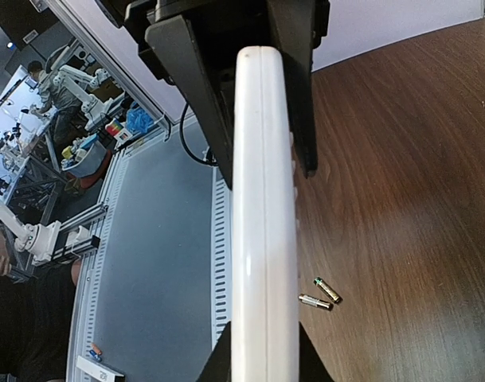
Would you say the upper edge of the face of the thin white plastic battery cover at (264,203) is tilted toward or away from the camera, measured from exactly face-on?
Away from the camera.
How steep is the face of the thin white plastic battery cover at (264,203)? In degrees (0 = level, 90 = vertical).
30°.
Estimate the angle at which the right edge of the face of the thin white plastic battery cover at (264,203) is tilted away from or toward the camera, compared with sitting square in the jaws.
2° away from the camera.
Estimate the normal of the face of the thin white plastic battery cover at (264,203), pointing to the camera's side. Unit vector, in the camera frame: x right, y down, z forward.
[-0.04, -0.35, -0.94]
